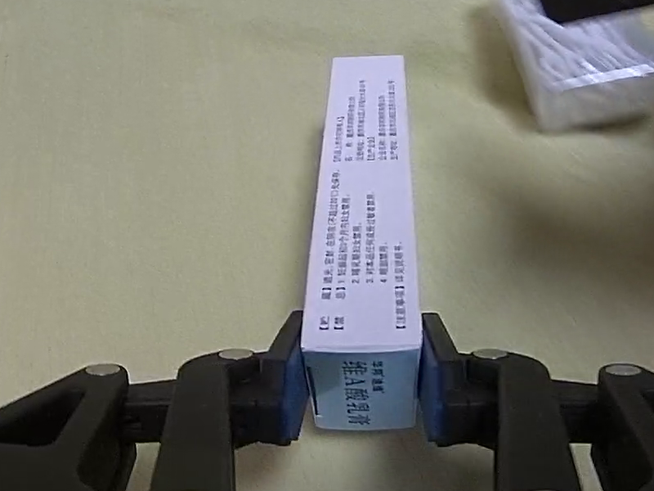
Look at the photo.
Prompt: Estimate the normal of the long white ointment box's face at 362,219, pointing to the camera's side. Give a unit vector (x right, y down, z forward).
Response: (-0.12, -0.67, -0.74)

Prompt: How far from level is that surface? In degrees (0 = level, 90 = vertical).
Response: 8 degrees

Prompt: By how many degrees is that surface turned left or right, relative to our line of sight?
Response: 7 degrees left

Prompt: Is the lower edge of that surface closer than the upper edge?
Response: Yep

